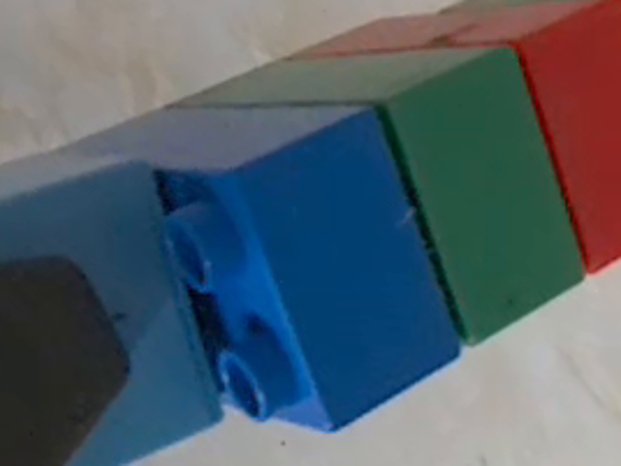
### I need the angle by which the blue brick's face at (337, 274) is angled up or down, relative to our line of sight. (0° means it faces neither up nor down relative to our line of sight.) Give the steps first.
Normal (right, down, forward): (0.39, 0.05, -0.92)
Result: Down by 4°

